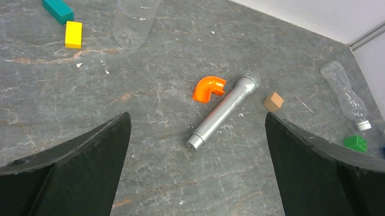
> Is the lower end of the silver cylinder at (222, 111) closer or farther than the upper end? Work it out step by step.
Ends: lower (189, 149); upper (255, 74)
Axis, upper to lower (right, down, forward): (-0.62, 0.61, -0.50)
Result: Closer.
